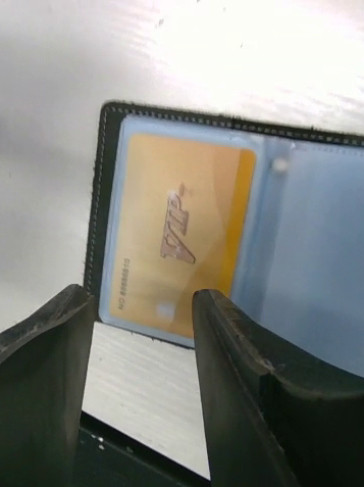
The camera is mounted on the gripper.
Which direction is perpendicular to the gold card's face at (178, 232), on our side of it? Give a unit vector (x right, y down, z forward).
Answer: [-0.35, 0.15, -0.93]
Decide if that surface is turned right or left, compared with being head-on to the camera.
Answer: Left
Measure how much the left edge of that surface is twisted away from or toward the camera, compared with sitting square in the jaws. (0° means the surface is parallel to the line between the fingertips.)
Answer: 25 degrees away from the camera
